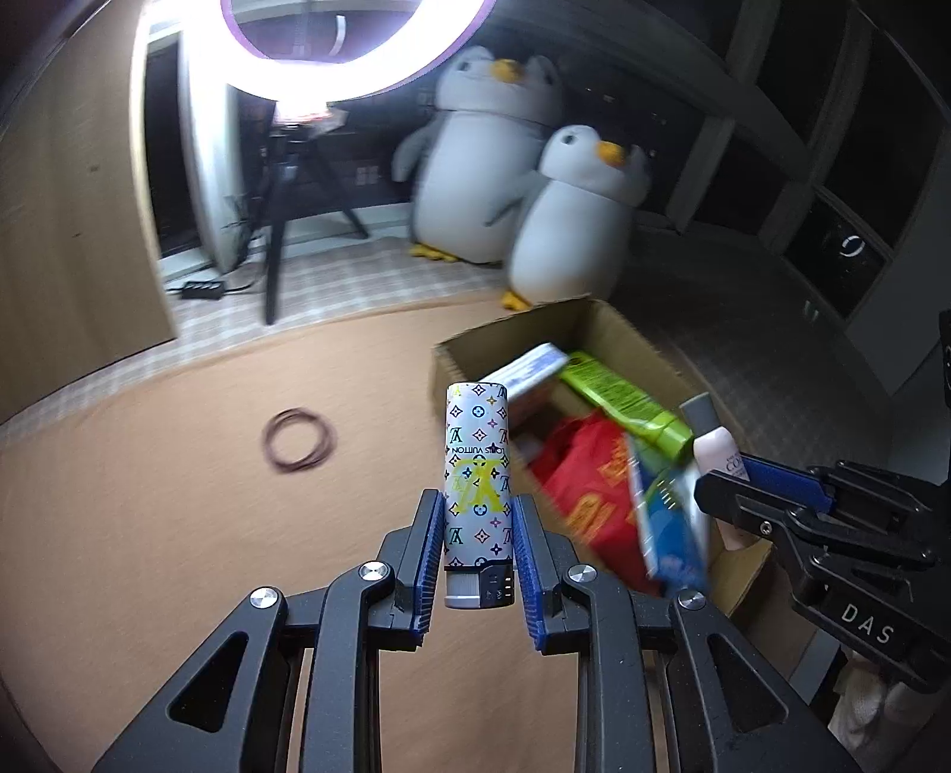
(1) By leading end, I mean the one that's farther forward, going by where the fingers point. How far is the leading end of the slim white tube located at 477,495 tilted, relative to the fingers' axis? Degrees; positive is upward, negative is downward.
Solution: 49
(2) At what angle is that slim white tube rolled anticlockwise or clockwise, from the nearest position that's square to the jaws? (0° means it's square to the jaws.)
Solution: anticlockwise by 1 deg
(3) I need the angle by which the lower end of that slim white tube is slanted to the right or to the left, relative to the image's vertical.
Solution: right by 1 deg
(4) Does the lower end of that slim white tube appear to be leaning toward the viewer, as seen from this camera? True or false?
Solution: true
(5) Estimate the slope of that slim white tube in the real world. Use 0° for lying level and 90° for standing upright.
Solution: 11 deg
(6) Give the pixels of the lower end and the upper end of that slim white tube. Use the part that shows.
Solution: 479,608 and 476,382
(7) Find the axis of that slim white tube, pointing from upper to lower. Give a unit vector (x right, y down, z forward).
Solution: (0.01, 0.88, -0.48)
